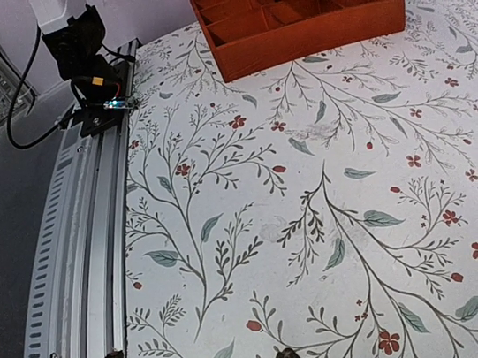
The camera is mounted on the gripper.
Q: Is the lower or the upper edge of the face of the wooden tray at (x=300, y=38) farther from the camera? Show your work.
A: Normal (right, down, forward): (0.21, 0.74, -0.63)
Result: lower
